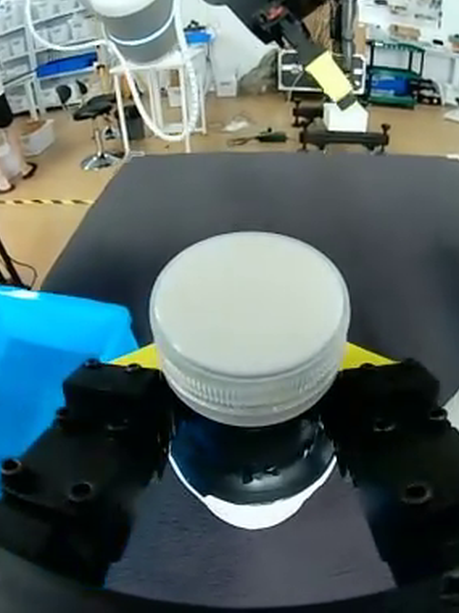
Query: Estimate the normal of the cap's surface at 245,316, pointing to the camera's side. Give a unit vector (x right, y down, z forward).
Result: (-0.06, -0.51, -0.86)
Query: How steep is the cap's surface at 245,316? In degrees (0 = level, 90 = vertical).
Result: 9°
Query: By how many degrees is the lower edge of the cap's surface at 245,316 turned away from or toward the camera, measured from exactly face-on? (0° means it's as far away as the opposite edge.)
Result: 29° toward the camera
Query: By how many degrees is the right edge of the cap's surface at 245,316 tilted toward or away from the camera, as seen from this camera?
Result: 2° toward the camera
